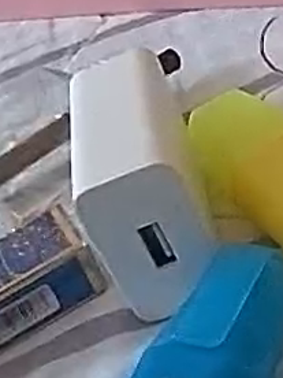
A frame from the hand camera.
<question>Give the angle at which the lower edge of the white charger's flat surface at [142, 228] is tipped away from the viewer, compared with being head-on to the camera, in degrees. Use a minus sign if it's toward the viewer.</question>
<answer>36</answer>
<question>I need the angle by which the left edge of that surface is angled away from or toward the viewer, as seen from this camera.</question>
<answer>0 degrees</answer>
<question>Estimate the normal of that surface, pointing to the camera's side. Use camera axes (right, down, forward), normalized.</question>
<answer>(-0.01, 0.56, -0.83)</answer>
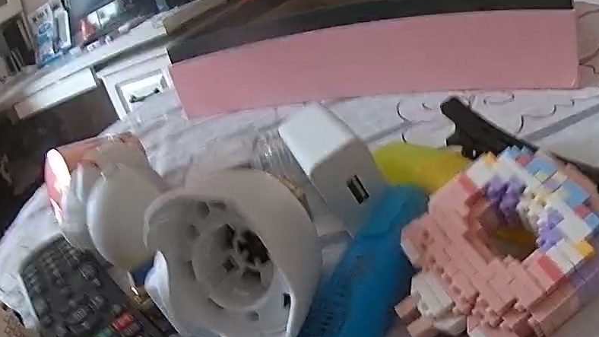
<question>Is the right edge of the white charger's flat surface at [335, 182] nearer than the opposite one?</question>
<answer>no</answer>
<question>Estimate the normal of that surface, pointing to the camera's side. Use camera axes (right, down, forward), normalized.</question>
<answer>(0.13, 0.39, -0.91)</answer>
